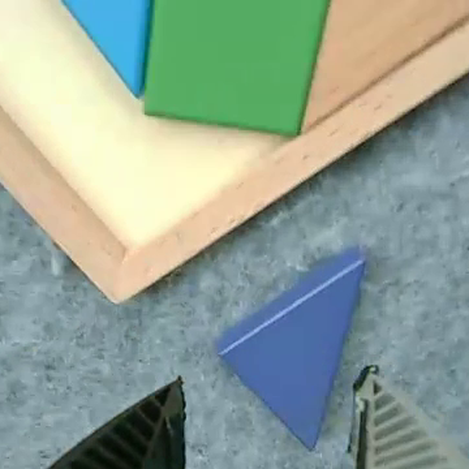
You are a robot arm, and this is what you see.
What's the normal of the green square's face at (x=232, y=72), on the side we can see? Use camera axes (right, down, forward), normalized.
[0.03, 0.35, -0.94]
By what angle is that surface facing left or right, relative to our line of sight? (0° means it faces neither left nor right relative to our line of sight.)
1 degree right
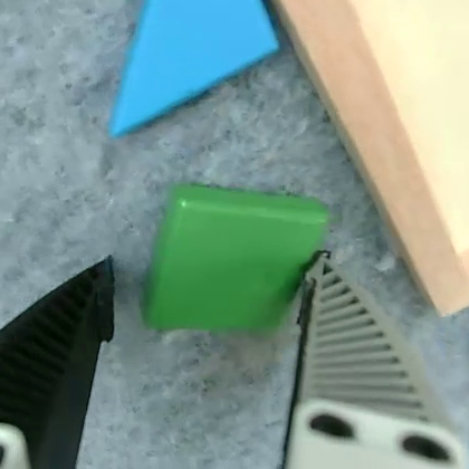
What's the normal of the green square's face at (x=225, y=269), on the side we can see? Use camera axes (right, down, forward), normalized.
[0.26, 0.55, -0.79]
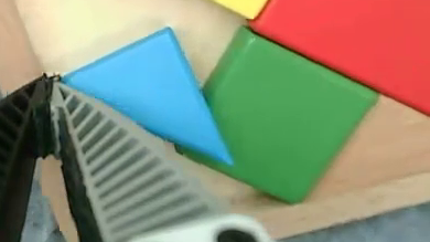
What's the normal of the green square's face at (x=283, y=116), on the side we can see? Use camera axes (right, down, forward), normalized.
[0.18, 0.47, -0.86]
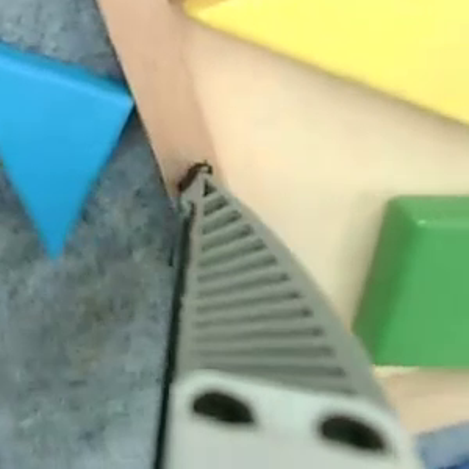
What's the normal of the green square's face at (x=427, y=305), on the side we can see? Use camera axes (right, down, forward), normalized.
[0.20, 0.56, -0.80]
